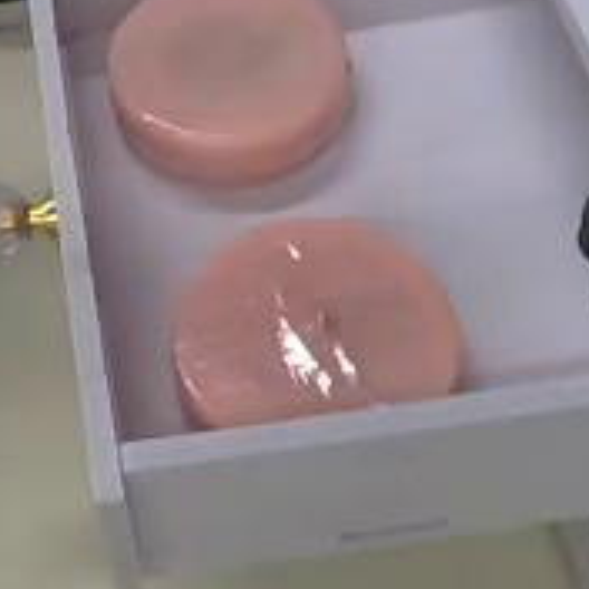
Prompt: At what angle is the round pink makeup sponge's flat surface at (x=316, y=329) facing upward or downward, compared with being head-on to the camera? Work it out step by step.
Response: Normal (right, down, forward): [0.07, -0.55, -0.83]
Result: 32 degrees up

